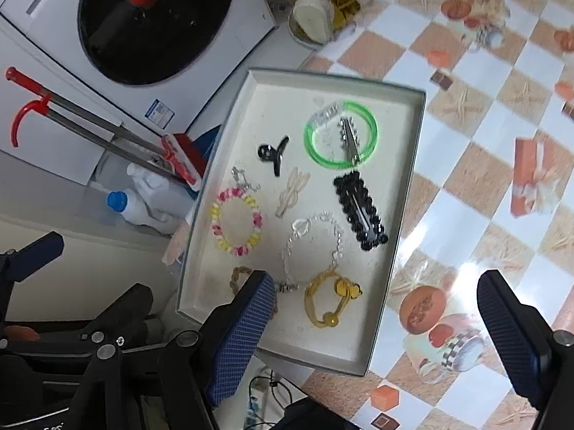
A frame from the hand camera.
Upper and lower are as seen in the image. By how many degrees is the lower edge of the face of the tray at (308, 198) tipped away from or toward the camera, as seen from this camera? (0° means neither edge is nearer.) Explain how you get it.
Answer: Normal (right, down, forward): (-0.29, -0.15, -0.94)
Result: 12 degrees toward the camera
